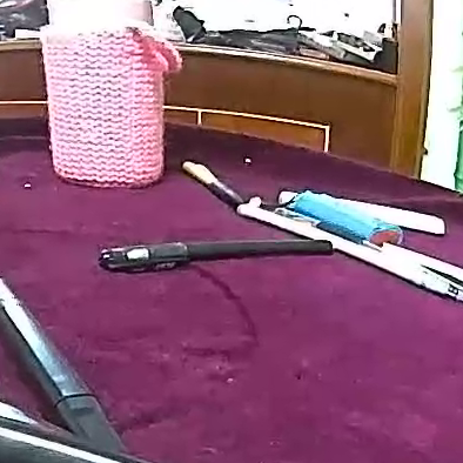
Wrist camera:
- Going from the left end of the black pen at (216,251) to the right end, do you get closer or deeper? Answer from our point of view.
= Deeper.
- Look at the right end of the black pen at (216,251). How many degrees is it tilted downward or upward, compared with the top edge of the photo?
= 5 degrees upward.
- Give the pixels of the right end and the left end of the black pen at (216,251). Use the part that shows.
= (332,245) and (100,264)
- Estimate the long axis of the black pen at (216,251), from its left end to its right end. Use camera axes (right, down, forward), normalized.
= (0.80, -0.09, 0.59)
